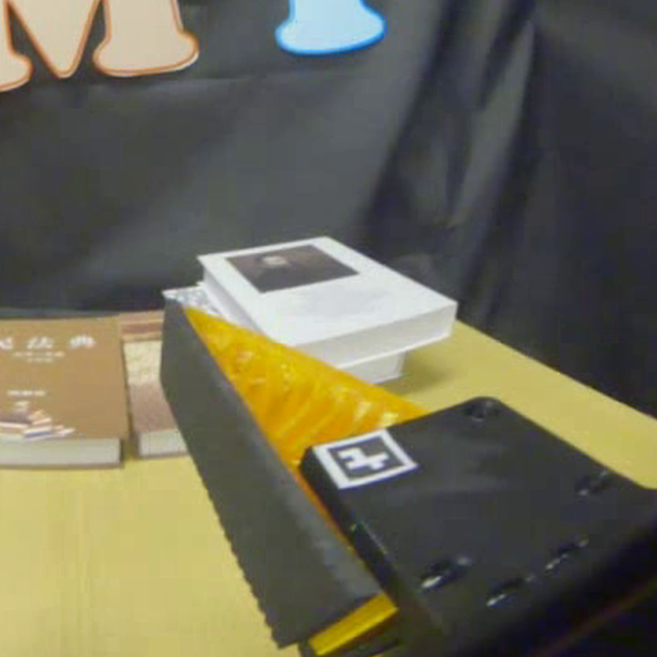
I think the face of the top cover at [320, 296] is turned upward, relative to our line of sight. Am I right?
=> yes
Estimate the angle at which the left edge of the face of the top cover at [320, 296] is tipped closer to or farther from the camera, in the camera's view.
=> closer by 3°
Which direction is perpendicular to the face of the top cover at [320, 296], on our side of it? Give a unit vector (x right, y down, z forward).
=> (0.04, -0.88, -0.48)
